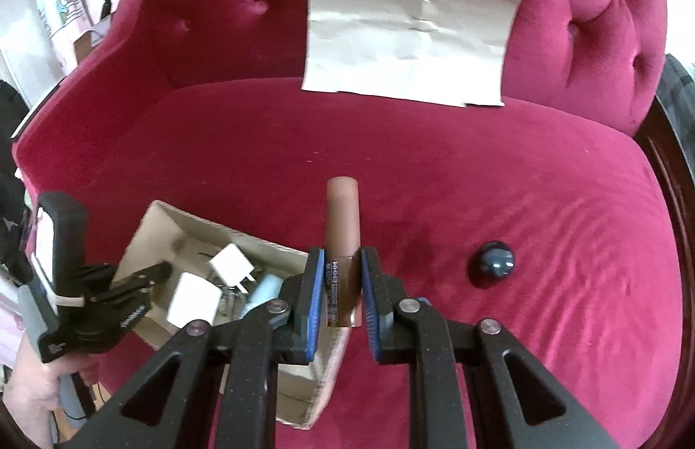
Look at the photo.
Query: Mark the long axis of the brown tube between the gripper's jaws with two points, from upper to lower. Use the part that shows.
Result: (342, 176) and (343, 327)
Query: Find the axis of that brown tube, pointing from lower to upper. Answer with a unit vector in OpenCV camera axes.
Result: x=-0.01, y=-0.94, z=0.34
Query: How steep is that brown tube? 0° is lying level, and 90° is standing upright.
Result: 6°
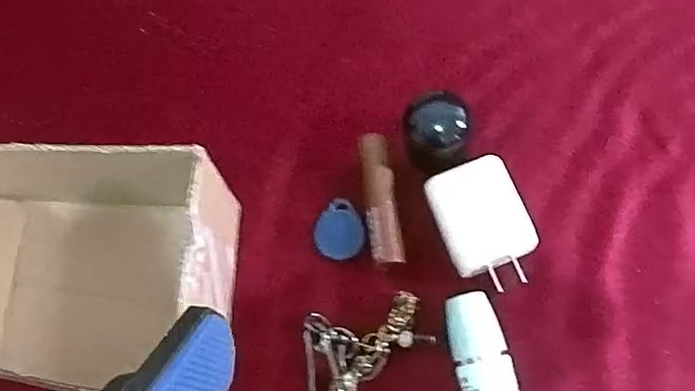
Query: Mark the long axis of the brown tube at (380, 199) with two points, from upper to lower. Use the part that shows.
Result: (371, 134) and (389, 265)
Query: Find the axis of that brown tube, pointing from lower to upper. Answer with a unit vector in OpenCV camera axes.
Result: x=-0.11, y=-0.92, z=0.38
